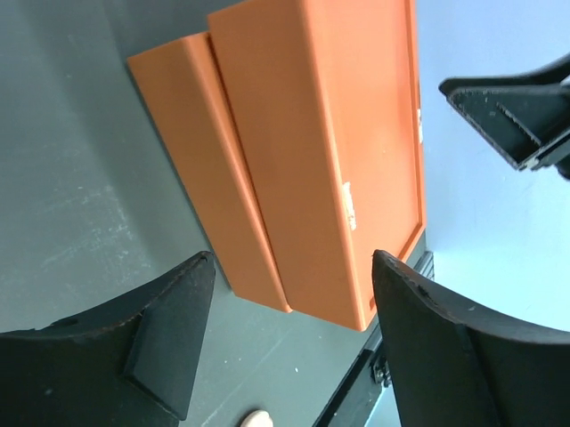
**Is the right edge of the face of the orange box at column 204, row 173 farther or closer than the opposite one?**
Closer

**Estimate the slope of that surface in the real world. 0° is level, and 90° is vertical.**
88°

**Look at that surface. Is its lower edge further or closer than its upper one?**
Further

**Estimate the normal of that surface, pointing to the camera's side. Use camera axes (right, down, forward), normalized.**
x=-0.54, y=0.54, z=-0.64

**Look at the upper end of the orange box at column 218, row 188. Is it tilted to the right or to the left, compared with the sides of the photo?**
Left

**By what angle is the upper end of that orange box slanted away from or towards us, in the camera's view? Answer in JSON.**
{"direction": "towards", "degrees": 27}

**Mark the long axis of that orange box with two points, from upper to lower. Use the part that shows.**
column 162, row 43 and column 268, row 319

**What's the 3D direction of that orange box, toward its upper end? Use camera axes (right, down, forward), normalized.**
x=-0.24, y=-0.83, z=-0.50

